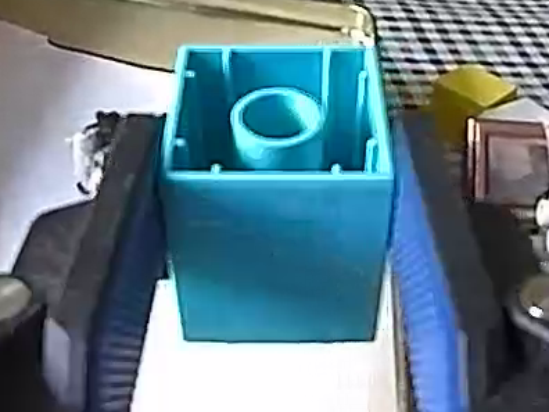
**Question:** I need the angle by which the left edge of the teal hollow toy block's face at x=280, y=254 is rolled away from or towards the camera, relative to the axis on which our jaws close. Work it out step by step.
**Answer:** Normal (right, down, forward): (0.00, 0.72, -0.69)
Line between the fingertips: (1.00, 0.00, 0.01)
Result: 0°

